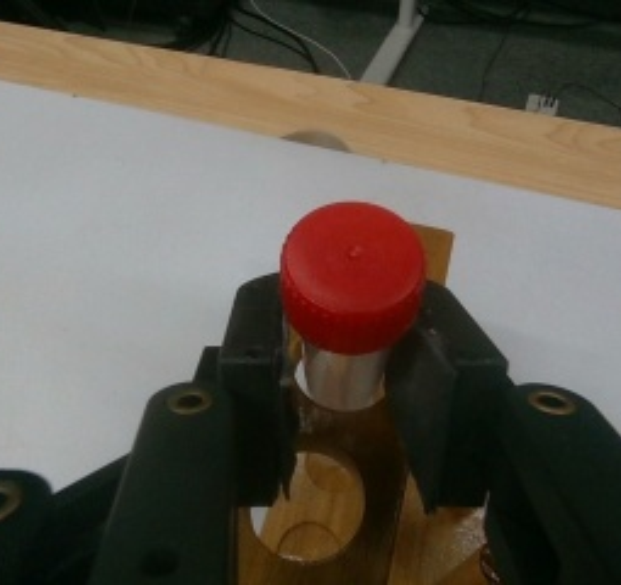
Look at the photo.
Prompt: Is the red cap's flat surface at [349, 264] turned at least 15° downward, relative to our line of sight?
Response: no

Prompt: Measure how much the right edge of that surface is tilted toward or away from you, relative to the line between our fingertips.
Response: 2° toward

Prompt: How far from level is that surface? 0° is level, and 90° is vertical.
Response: 4°

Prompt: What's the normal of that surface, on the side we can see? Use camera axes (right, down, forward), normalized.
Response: x=0.01, y=-0.53, z=-0.85

